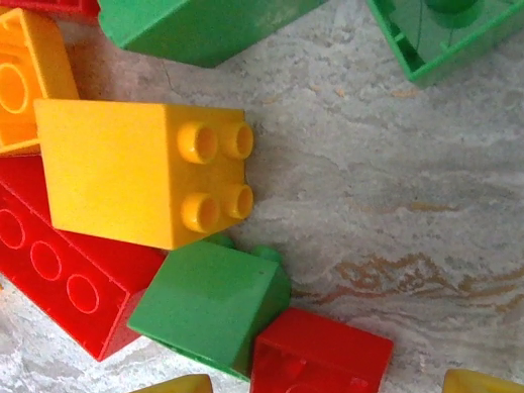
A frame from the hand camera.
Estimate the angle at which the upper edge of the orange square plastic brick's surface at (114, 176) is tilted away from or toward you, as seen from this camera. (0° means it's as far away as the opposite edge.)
10° toward me
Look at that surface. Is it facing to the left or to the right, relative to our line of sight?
to the left
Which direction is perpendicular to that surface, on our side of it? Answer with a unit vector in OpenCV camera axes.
(-0.47, 0.15, -0.87)
